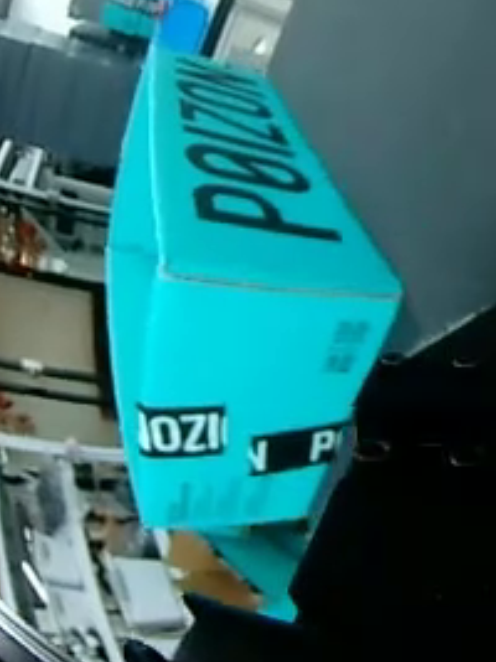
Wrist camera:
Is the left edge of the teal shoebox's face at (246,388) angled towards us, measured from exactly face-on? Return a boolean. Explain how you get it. Normal (right, down, forward): (0.24, 0.67, -0.70)
Result: True
